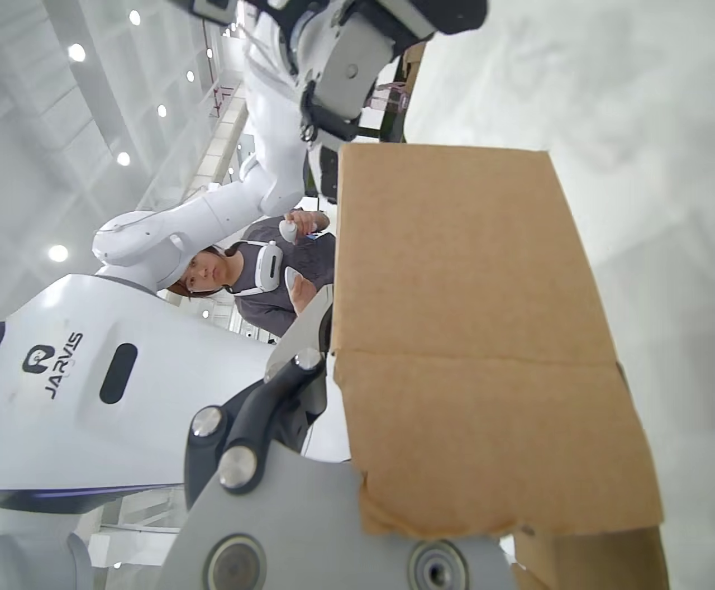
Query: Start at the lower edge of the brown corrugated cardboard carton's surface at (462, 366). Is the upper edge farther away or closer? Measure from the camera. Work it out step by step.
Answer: Normal (right, down, forward): x=0.05, y=-0.43, z=-0.90
Result: farther away
